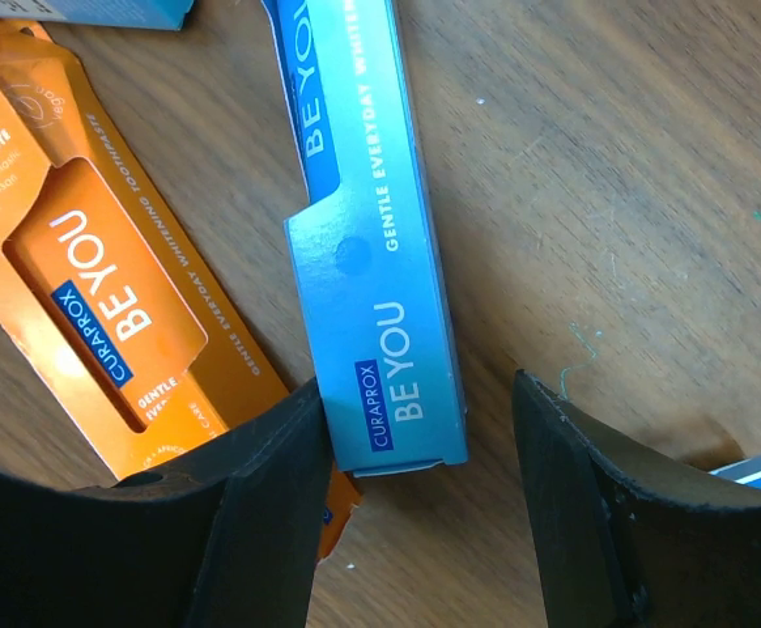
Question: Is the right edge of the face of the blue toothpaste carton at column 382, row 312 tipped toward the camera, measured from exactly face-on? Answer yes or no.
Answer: yes

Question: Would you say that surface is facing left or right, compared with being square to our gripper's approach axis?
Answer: left

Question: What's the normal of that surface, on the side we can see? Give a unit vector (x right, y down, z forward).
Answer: [-0.22, 0.11, -0.97]

